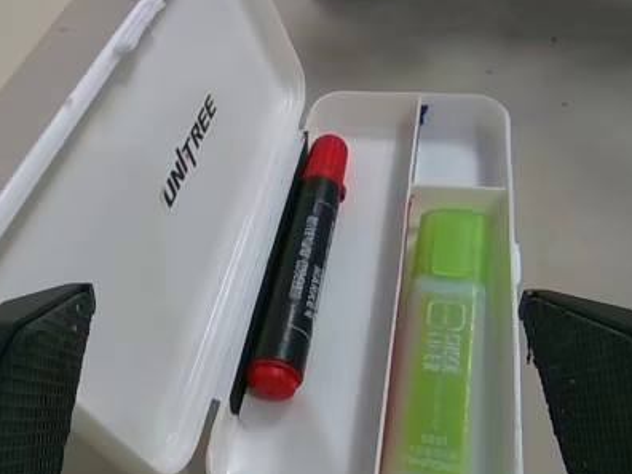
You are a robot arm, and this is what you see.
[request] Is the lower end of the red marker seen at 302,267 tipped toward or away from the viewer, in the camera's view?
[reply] toward
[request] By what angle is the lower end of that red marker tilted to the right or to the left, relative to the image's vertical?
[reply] 14° left
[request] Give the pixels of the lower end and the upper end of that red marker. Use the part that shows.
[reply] 270,398 and 335,135
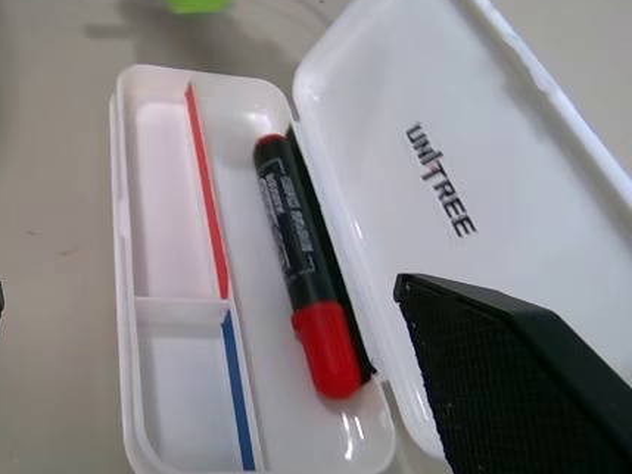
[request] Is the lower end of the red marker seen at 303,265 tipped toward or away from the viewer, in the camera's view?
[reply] toward
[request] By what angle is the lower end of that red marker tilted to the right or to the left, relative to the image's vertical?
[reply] 17° right
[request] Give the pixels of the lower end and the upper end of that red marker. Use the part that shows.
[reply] 343,398 and 265,136
